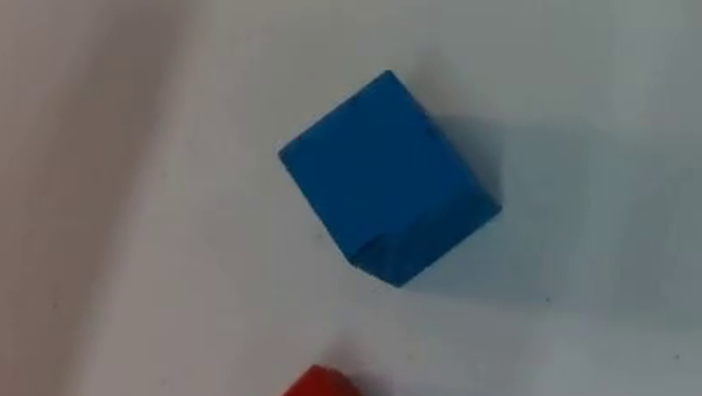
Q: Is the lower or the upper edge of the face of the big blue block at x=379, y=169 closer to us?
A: Lower.
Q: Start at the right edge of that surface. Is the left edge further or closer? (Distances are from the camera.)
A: Further.
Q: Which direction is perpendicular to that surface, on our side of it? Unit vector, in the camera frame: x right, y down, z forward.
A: x=-0.36, y=-0.27, z=-0.89
